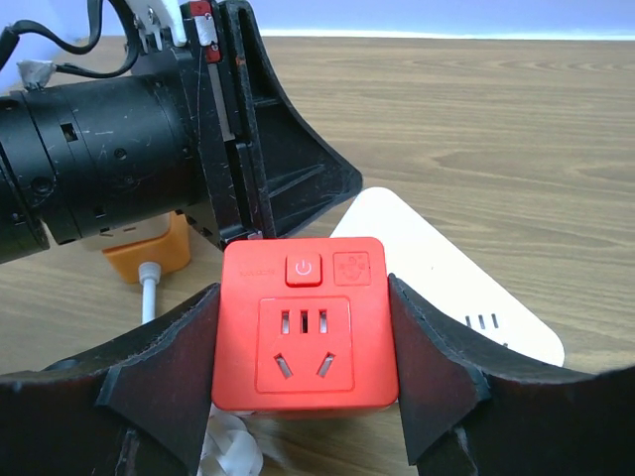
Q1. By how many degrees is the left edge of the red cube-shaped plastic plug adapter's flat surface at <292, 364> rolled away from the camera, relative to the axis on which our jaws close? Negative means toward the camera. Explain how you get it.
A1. Normal (right, down, forward): [0.00, -0.38, -0.92]
Line between the fingertips: [1.00, -0.01, -0.01]
Result: -1

